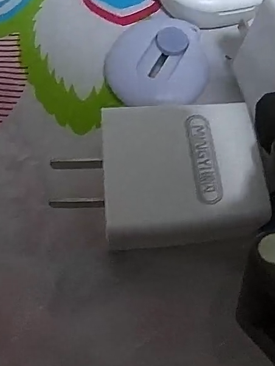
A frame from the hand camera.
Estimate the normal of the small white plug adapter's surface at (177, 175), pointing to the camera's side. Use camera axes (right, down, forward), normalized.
[0.06, -0.32, -0.95]

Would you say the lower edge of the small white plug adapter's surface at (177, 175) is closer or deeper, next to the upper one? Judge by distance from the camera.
Closer.

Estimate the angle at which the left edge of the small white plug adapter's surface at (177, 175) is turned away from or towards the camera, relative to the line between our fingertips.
2 degrees away.

